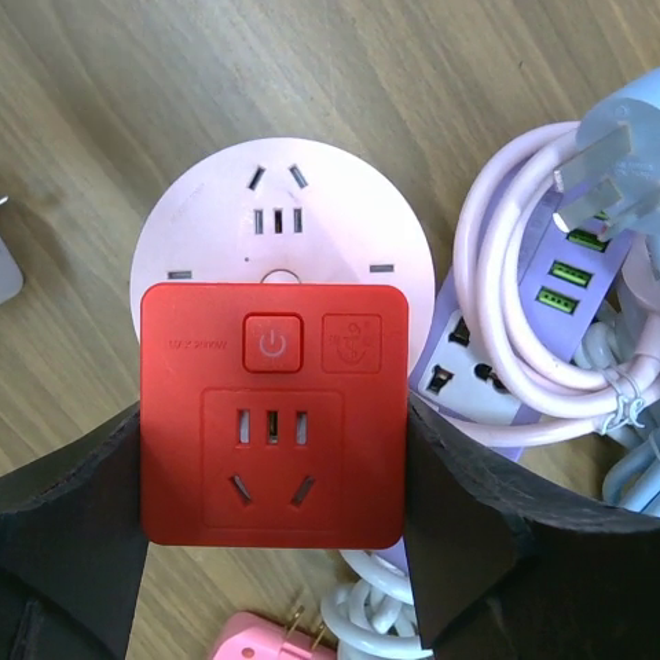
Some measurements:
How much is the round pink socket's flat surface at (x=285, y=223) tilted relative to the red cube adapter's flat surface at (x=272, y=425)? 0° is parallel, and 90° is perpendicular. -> 2°
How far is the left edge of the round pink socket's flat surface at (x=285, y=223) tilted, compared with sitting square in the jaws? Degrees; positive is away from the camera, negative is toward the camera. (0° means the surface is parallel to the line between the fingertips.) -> 2
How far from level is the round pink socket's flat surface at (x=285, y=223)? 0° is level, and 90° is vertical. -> 9°
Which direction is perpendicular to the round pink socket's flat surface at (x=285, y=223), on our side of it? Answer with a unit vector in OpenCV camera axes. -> [0.02, 0.04, -1.00]
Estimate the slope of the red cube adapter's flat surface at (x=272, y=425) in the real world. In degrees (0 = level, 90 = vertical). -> 9°
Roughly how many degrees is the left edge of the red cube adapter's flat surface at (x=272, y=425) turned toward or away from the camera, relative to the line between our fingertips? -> 0°
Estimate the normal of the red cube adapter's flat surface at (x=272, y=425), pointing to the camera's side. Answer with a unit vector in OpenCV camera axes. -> [0.05, 0.05, -1.00]
